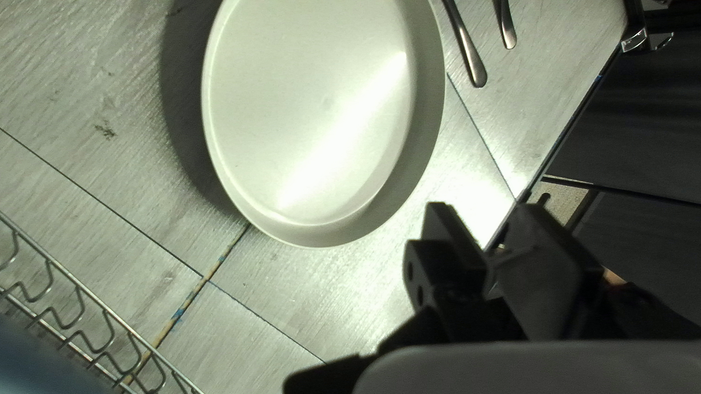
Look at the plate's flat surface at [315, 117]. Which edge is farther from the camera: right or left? Right
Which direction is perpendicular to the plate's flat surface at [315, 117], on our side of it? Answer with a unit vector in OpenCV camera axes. (0.64, 0.17, -0.75)
